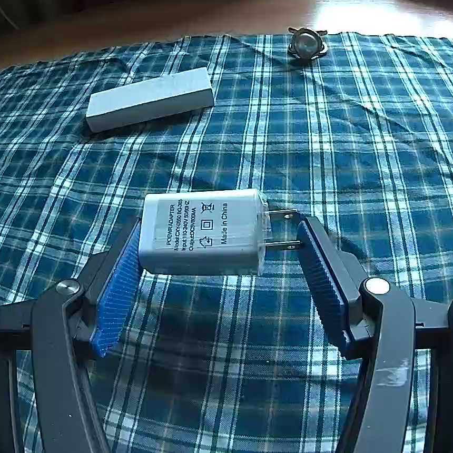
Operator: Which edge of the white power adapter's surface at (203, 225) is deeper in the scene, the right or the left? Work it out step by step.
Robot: Normal (right, down, forward): (-0.10, -0.39, -0.91)
Result: the left edge
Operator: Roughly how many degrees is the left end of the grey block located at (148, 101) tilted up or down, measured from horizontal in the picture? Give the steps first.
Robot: Ends: left (84, 117); right (212, 86)
Result: down by 14°
